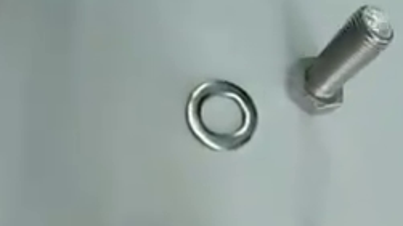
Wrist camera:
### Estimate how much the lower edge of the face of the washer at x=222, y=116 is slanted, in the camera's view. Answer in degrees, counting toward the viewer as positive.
22

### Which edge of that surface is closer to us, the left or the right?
Left.

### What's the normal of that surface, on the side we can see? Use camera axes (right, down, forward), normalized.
(0.16, -0.37, -0.92)

